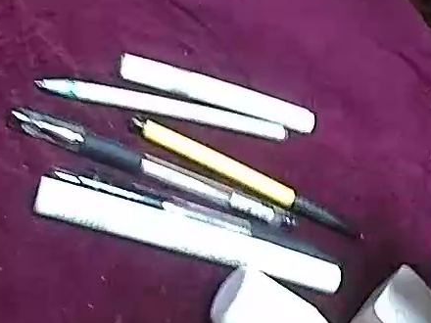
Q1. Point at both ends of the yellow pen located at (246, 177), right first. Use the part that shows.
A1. (359, 235) and (132, 122)

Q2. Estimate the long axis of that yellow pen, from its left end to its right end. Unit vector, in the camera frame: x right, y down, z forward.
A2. [0.88, 0.43, 0.19]

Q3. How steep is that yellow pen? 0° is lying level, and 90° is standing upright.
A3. 0°

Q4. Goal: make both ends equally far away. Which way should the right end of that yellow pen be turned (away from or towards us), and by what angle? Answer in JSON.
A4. {"turn": "towards", "degrees": 15}

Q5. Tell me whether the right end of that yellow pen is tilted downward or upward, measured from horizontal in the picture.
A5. down

